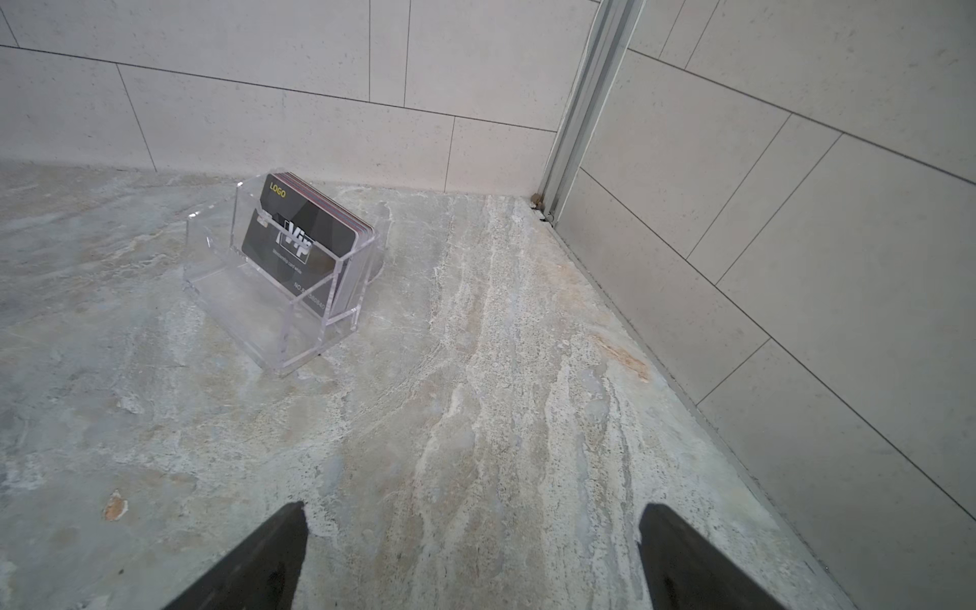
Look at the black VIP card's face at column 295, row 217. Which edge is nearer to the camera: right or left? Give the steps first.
Normal (right, down, forward): [-0.33, -0.02, -0.94]
Result: Right.
